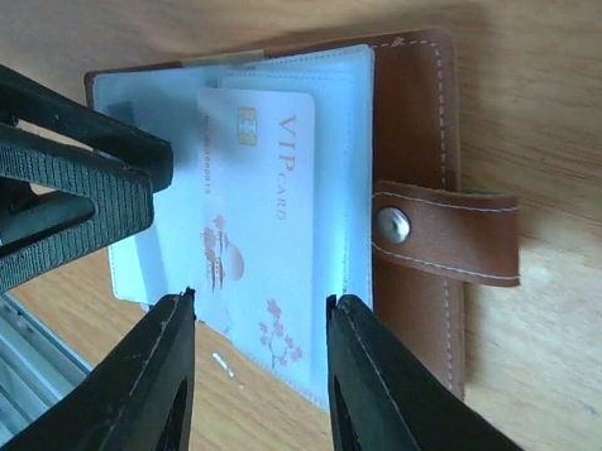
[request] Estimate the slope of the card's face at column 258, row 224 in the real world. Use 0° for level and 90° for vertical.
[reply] 12 deg.
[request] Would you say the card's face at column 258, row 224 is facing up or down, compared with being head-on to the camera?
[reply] Down.
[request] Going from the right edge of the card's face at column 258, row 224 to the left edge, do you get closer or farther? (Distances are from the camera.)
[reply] Farther.
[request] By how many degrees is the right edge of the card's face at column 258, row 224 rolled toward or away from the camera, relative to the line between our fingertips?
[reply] 48 deg toward.
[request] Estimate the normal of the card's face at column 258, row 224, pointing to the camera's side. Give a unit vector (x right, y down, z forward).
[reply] x=-0.69, y=0.20, z=-0.70
